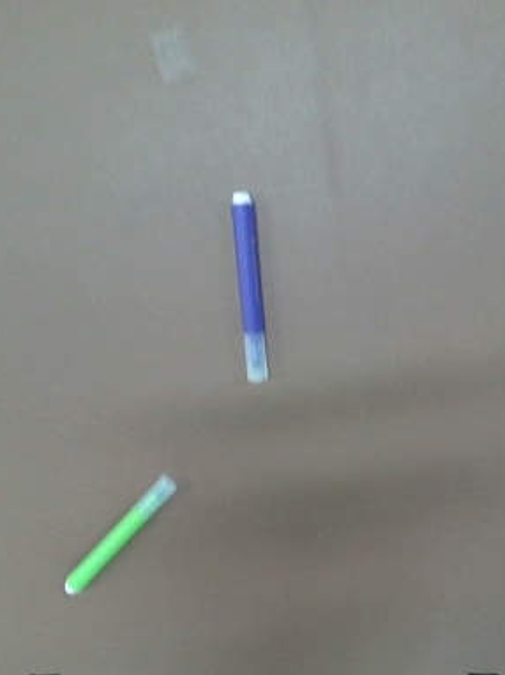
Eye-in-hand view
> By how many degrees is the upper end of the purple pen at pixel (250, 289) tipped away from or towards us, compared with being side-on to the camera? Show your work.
Ends: upper (241, 191); lower (258, 382)
Axis, lower to upper (right, down, forward): x=-0.08, y=-0.98, z=-0.19
Result: 7 deg towards us
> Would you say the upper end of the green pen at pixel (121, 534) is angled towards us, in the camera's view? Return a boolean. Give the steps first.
Ends: upper (172, 479); lower (67, 593)
Axis, lower to upper (right, down, forward): x=0.66, y=-0.73, z=-0.17
Result: true
